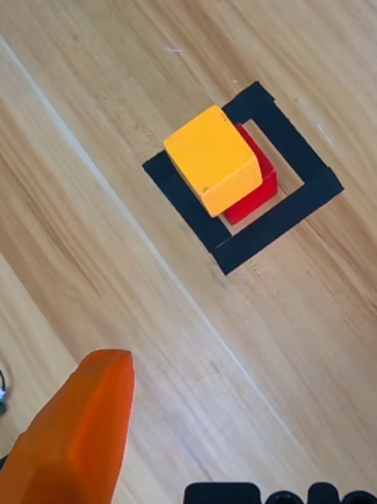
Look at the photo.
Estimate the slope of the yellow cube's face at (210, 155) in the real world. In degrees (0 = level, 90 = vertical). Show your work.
Normal (right, down, forward): (-0.20, -0.26, -0.94)
Up: (-0.20, -0.25, -0.95)
Result: 1 degree.
